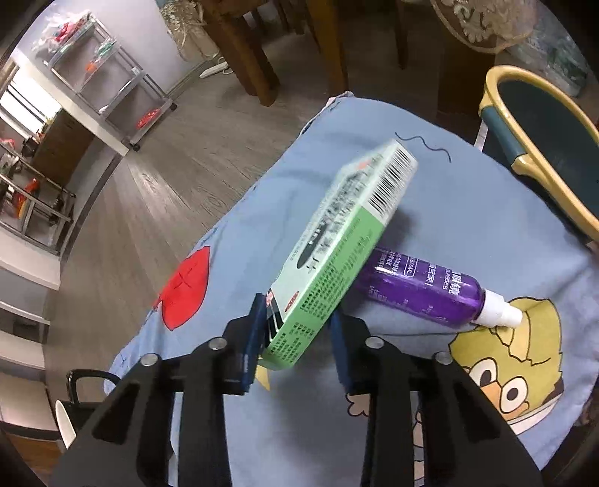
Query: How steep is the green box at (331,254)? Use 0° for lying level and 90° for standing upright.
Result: 5 degrees.
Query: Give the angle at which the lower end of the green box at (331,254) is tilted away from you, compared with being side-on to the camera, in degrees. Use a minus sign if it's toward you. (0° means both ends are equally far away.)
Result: -7
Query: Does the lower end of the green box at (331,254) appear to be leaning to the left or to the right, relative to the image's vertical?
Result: Left.
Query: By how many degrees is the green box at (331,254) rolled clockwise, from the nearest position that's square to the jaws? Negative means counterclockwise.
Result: 31
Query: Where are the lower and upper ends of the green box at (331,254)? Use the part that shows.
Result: (263,366) and (392,138)
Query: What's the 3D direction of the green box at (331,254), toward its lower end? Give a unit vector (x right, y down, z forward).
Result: x=-0.50, y=0.86, z=-0.05
